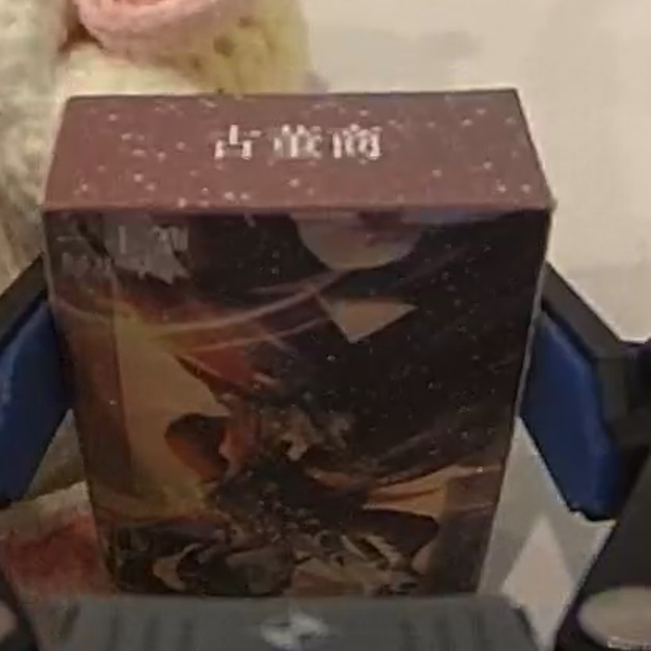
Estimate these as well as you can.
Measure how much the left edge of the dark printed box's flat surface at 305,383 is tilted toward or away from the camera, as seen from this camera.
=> 2 degrees away
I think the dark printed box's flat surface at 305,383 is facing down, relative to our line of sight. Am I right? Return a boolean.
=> True
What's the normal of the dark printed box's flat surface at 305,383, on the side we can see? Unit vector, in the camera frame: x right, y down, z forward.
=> x=-0.01, y=0.58, z=-0.81
